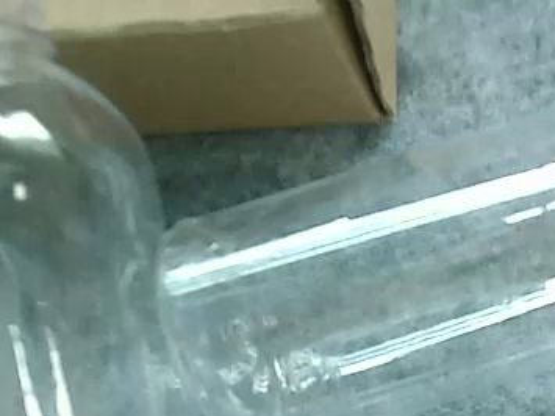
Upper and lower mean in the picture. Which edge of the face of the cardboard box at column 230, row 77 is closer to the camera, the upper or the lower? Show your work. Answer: Normal (right, down, forward): (0.01, 0.96, -0.27)
Result: upper
